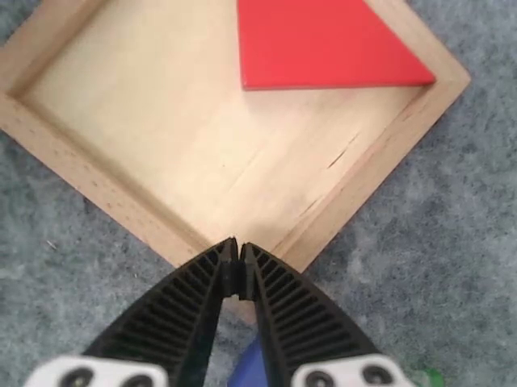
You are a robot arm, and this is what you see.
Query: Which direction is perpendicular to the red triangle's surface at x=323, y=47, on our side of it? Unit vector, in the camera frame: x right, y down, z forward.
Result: x=0.09, y=0.11, z=-0.99
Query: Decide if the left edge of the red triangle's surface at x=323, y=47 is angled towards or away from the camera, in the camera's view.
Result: Towards.
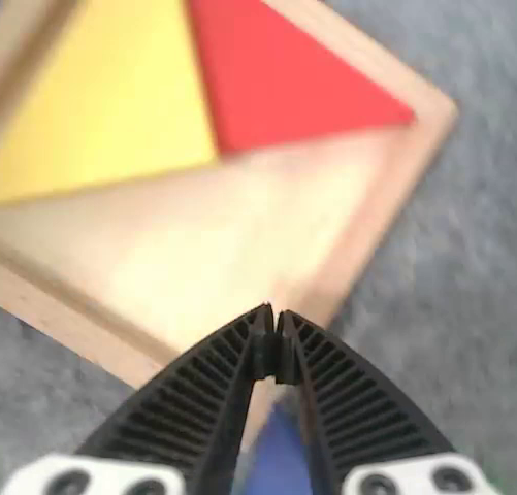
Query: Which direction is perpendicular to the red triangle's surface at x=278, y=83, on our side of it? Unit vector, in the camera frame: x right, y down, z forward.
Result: x=0.00, y=0.00, z=-1.00
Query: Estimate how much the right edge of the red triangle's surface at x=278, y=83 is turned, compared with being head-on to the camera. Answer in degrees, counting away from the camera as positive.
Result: 3
